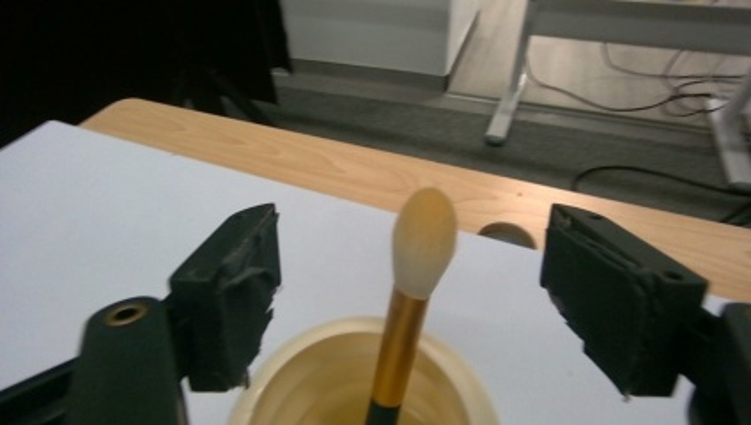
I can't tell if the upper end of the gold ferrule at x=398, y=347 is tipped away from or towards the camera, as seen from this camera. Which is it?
towards
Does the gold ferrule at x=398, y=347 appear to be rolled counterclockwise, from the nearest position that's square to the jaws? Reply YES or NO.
NO
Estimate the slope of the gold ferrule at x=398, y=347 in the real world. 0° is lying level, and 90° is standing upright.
58 degrees
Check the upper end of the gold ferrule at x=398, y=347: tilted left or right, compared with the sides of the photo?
right
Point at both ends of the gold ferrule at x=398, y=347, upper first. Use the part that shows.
x=412, y=293 and x=383, y=406
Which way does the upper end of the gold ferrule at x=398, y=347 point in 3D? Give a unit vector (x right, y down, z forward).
(0.19, -0.93, -0.31)
